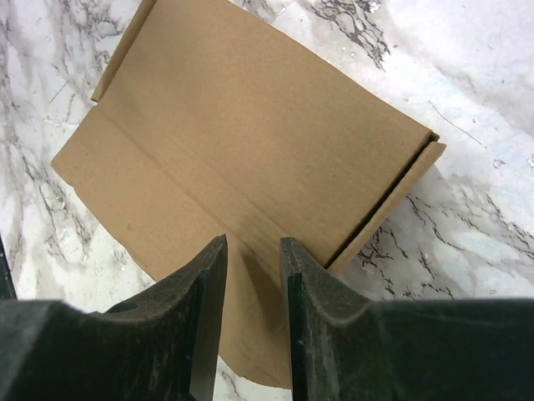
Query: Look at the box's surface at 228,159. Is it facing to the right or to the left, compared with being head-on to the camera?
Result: left
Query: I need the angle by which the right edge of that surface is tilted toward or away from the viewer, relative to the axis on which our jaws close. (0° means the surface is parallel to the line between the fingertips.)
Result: 23 degrees toward
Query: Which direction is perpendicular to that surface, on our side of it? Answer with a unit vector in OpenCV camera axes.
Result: x=-0.38, y=-0.06, z=-0.92
